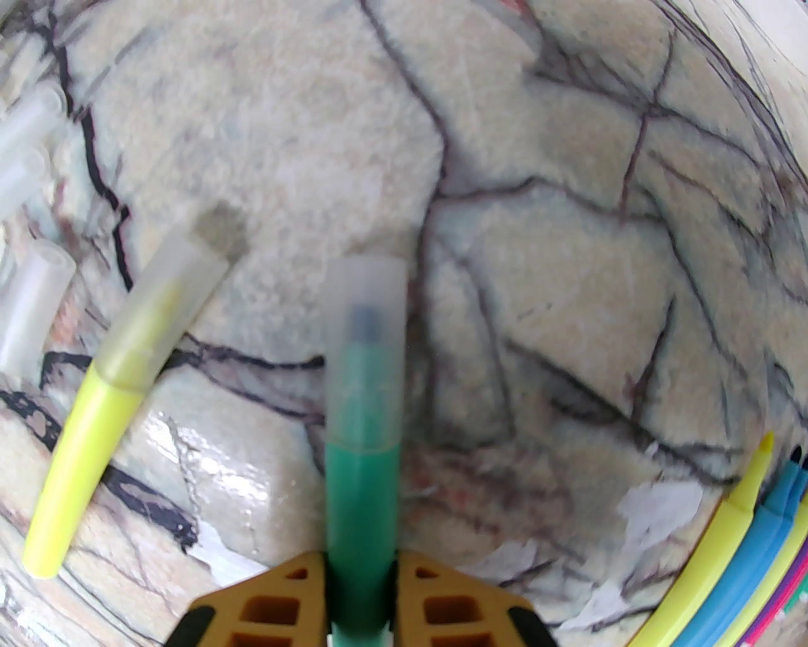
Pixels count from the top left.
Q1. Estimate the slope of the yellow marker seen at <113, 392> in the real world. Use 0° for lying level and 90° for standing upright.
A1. 4 degrees

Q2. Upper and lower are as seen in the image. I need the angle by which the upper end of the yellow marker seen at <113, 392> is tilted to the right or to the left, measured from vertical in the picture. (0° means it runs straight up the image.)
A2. 27 degrees to the right

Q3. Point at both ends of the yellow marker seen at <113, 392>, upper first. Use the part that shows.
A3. <226, 213> and <37, 578>

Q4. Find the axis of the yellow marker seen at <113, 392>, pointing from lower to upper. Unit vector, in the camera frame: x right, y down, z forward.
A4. (0.61, -0.79, 0.02)

